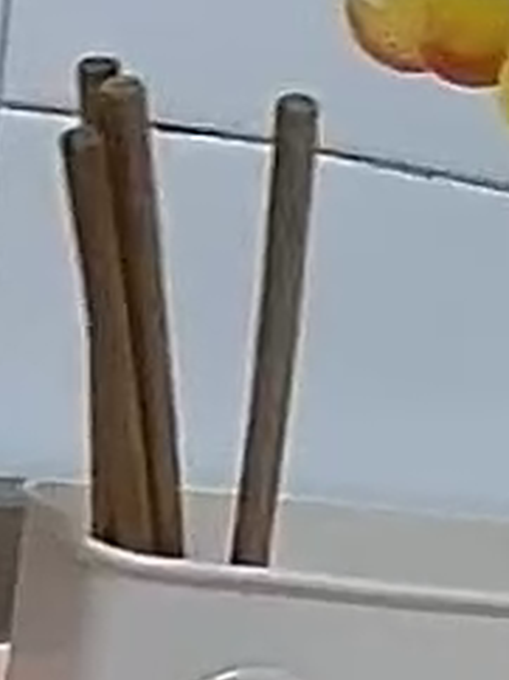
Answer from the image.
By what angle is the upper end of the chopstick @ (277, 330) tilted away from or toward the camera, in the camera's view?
26° toward.

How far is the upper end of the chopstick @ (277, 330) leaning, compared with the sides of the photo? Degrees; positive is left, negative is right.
-6

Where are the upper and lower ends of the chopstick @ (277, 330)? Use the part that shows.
(298, 95) and (249, 565)

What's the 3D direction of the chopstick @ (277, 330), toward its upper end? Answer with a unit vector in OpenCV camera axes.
(0.11, -0.89, -0.44)

